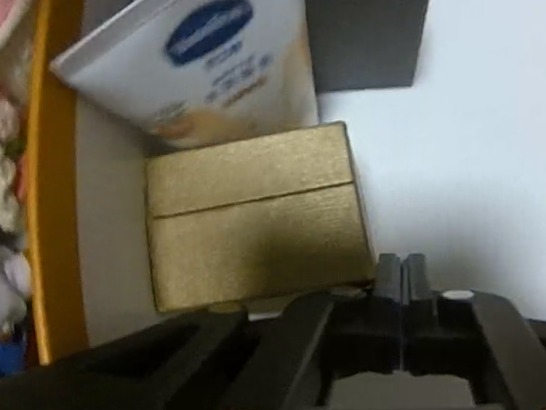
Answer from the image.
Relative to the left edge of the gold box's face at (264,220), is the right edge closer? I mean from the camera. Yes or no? Yes
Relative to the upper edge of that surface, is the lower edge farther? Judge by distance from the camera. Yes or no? No
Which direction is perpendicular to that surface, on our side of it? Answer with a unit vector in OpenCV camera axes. x=-0.14, y=-0.17, z=-0.98
